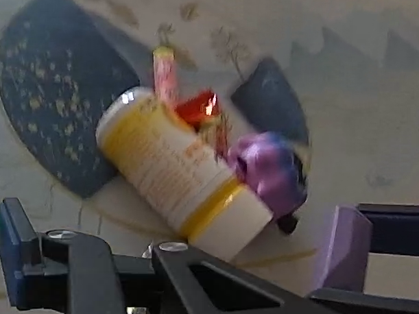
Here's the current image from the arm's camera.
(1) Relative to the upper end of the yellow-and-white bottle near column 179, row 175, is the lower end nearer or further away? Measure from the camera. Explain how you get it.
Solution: Ends: lower column 244, row 249; upper column 112, row 103
Axis, upper to lower (right, down, forward): [0.69, 0.71, -0.16]
Result: nearer
